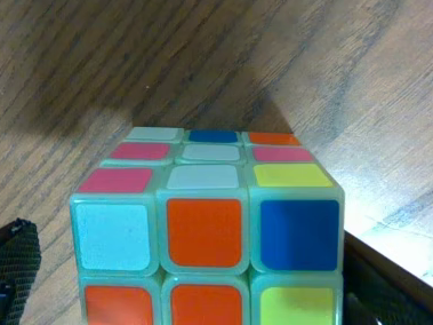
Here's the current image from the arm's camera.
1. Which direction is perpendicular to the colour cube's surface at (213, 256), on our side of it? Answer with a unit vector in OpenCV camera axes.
[0.03, 0.29, -0.96]
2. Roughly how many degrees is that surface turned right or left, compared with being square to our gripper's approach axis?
left by 4 degrees
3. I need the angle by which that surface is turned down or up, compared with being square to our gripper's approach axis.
up by 14 degrees
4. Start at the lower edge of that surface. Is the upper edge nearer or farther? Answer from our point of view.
nearer
